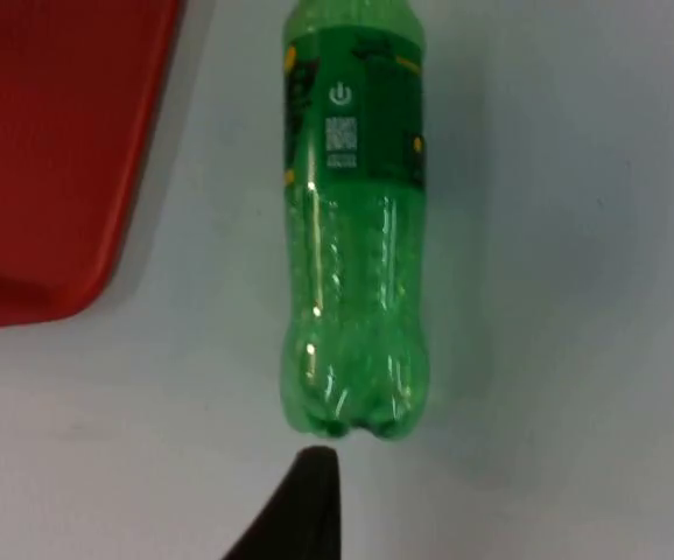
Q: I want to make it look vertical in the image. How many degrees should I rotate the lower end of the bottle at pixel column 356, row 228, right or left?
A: turn it 1 deg right
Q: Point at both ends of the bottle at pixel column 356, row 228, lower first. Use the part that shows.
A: column 353, row 439 and column 360, row 0
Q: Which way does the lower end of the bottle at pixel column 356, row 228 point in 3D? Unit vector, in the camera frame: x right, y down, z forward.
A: x=-0.02, y=1.00, z=0.02
